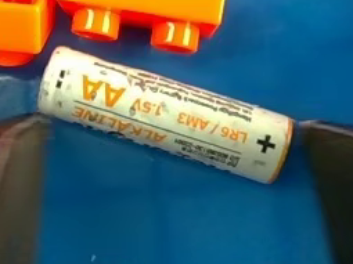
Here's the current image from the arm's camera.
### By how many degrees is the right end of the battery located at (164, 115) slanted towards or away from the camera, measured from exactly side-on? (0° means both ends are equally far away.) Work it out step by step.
Ends: right (287, 152); left (43, 78)
Axis, left to right (right, down, forward): (0.95, 0.29, 0.11)
Result: Away from the camera by 5 deg.

